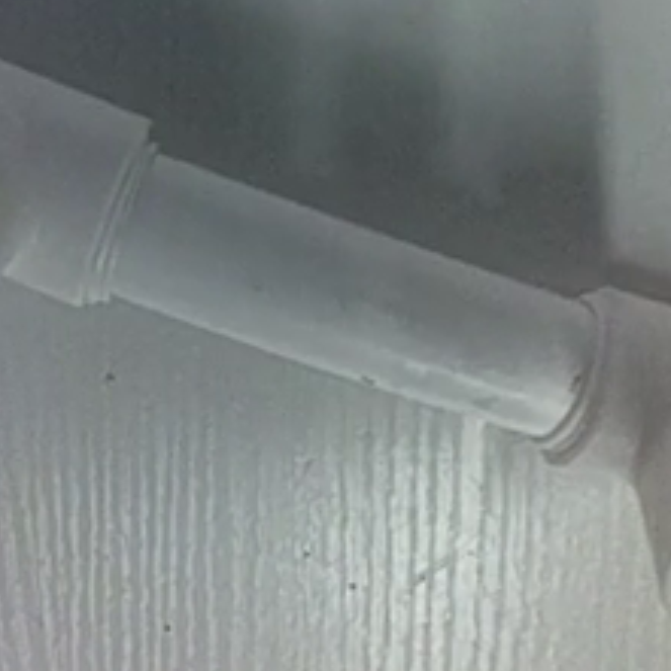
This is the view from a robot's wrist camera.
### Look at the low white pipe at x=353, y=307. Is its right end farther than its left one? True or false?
True

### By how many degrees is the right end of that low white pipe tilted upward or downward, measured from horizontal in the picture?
Downward by 19°

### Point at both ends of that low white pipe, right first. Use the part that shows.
x=583, y=384 and x=126, y=222

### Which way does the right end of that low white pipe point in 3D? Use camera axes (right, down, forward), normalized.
x=0.93, y=0.33, z=0.13

